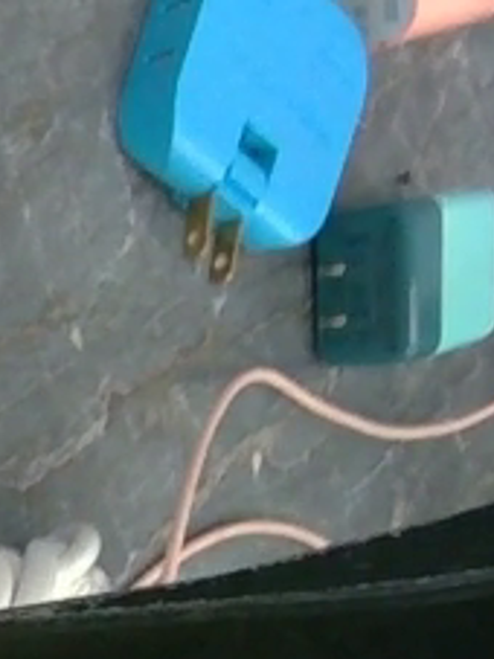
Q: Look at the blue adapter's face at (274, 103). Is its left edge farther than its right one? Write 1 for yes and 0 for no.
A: 0
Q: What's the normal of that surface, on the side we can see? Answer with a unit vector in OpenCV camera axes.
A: [0.81, 0.00, -0.58]
